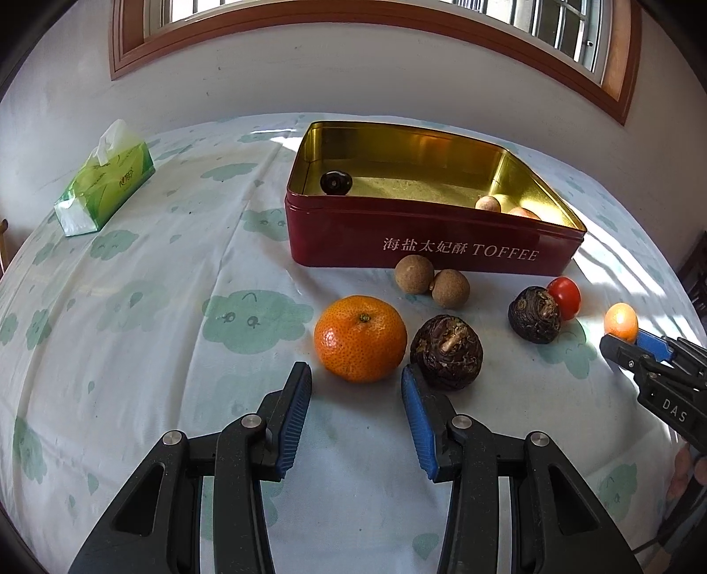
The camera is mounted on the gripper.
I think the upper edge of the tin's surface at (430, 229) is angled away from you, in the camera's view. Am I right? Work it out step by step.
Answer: Normal (right, down, forward): x=0.04, y=0.73, z=-0.68
Result: no
